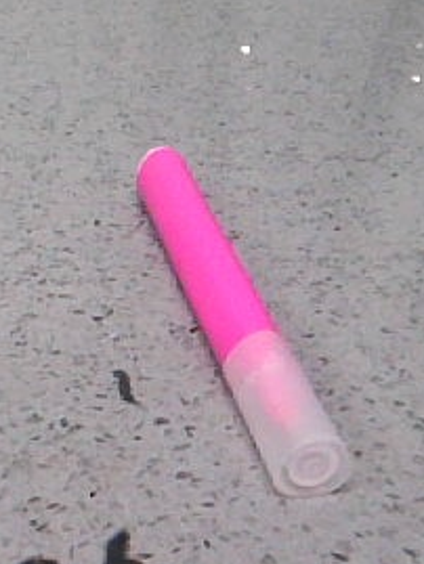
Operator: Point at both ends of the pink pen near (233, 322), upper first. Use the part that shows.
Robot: (148, 153) and (322, 495)
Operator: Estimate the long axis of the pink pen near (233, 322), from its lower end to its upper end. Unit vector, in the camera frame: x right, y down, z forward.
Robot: [-0.29, -0.57, 0.77]
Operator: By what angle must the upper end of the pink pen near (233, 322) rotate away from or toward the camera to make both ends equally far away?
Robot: Turn it toward the camera by 50°
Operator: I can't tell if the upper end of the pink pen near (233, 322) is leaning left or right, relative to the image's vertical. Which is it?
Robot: Left
